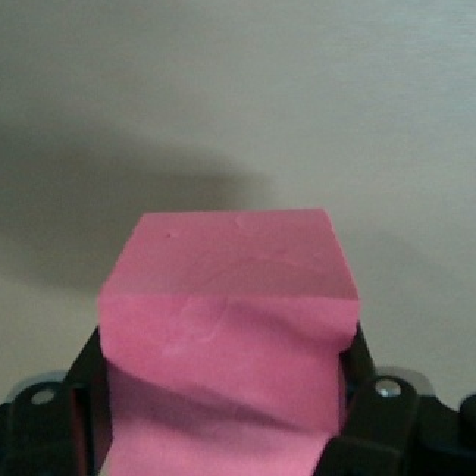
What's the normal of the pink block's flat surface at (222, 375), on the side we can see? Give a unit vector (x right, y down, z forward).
[-0.06, 0.33, -0.94]
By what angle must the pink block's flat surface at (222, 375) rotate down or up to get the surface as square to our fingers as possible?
Turn it up by 2 deg
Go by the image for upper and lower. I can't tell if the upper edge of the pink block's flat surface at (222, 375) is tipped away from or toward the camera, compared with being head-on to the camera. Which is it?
Toward the camera
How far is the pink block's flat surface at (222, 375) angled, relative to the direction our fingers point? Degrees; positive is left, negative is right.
1
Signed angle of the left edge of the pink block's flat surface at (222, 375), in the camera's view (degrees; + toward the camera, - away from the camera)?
-5
